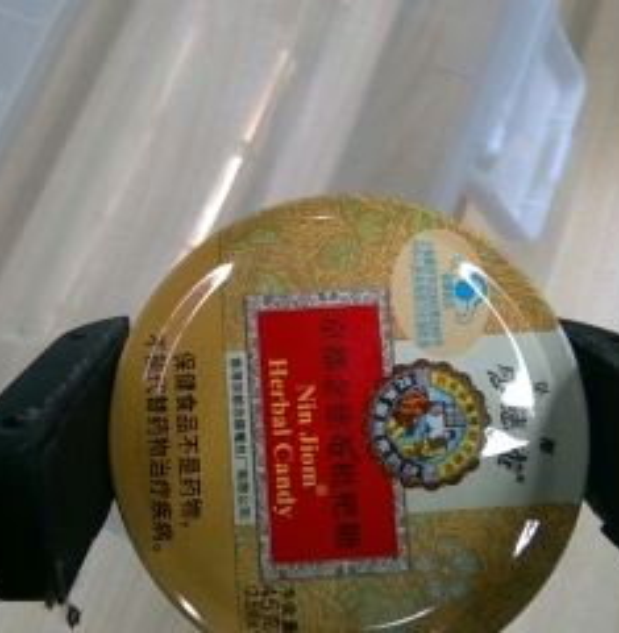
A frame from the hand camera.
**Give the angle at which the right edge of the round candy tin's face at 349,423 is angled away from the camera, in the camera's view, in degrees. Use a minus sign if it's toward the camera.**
5

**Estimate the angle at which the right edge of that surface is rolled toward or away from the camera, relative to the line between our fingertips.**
1° toward.

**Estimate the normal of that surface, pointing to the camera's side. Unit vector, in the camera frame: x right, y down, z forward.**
[0.03, -0.09, -1.00]

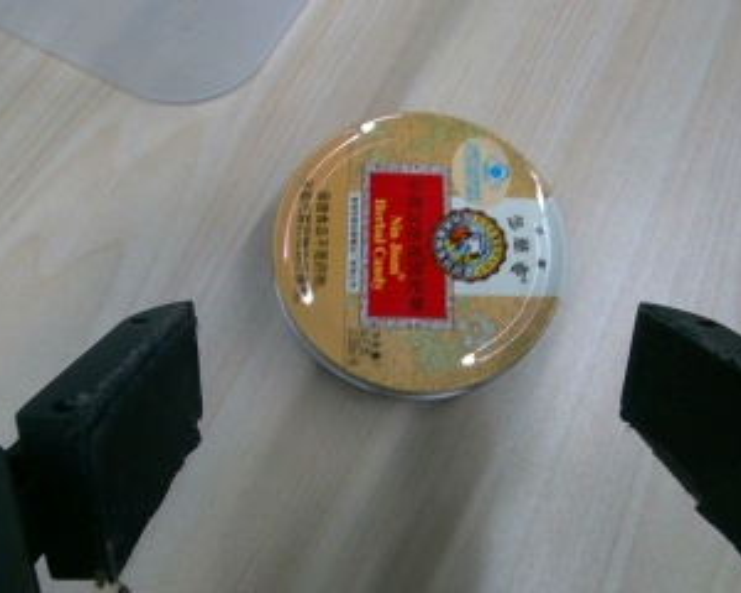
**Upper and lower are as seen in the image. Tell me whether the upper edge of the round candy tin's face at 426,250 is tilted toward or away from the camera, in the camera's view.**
Away.

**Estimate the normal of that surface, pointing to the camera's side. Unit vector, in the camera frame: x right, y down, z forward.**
[0.04, -0.25, -0.97]

